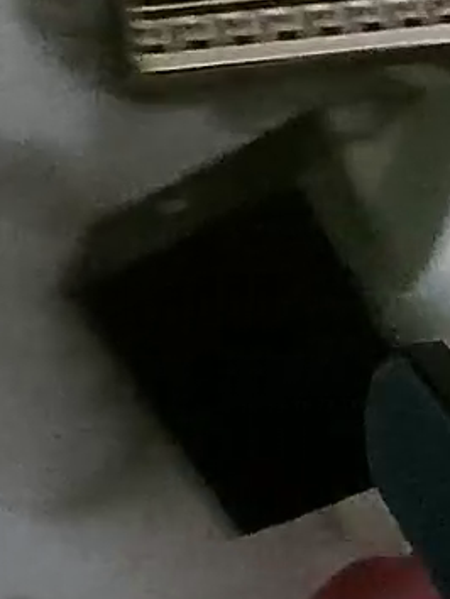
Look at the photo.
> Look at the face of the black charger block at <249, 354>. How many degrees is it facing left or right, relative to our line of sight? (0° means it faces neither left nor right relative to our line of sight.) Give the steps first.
Normal (right, down, forward): (-0.14, 0.40, -0.90)
Result: left by 8 degrees
